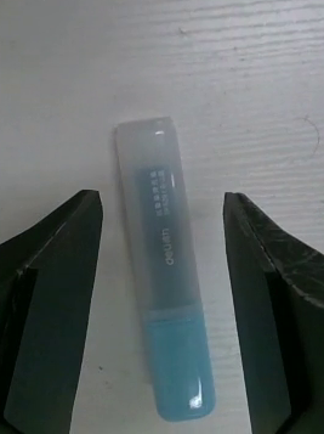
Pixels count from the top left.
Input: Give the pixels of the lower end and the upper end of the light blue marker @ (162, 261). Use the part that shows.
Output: (184, 420) and (142, 119)
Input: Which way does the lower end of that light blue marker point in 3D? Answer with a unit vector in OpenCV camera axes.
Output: x=0.14, y=0.99, z=0.06
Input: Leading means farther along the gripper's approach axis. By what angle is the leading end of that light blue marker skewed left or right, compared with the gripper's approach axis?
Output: 9° left
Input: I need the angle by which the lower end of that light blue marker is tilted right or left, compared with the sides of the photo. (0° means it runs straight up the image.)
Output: 8° right
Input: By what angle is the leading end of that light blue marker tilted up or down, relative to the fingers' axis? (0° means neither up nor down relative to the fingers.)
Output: 35° up
